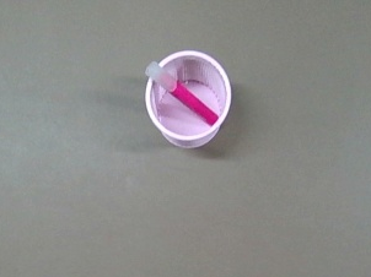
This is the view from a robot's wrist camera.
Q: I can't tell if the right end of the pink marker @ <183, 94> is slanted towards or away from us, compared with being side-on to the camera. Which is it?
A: Away from us.
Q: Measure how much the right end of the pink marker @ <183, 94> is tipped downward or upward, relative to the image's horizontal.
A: 39 degrees downward.
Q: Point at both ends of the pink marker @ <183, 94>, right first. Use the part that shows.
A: <216, 121> and <148, 66>
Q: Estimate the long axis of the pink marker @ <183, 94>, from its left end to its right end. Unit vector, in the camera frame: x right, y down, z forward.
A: x=0.58, y=0.39, z=0.72
